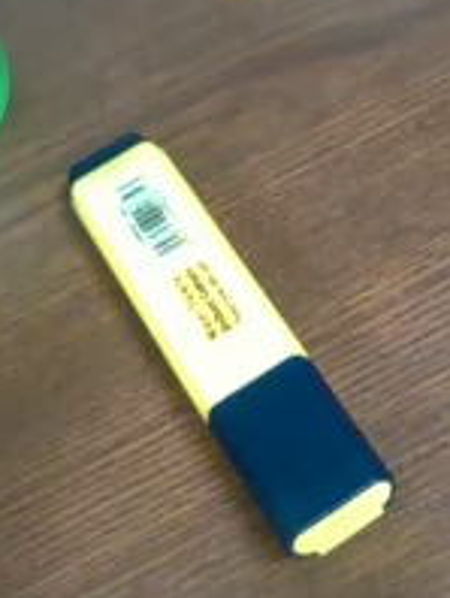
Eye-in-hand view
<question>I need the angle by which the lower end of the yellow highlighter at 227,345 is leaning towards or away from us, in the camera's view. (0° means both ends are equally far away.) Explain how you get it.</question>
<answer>Ends: lower 350,537; upper 104,149
Axis, upper to lower (right, down, forward): [0.44, 0.68, -0.58]
Result: Towards by 35°</answer>
